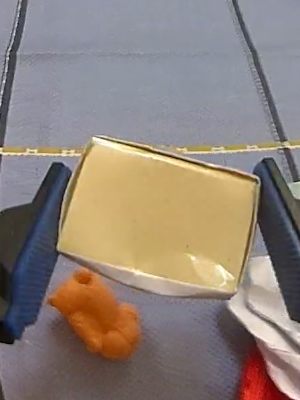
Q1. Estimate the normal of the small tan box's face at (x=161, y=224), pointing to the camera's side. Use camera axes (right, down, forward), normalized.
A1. (-0.02, -0.18, -0.98)

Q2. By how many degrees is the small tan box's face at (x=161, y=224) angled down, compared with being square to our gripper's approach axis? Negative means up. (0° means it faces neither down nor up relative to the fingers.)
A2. -45

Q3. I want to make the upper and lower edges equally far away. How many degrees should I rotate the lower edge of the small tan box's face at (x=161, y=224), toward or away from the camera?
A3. Turn it away from the camera by 7 deg.

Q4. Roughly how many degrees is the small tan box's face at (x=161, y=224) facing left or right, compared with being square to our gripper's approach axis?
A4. 0 deg.

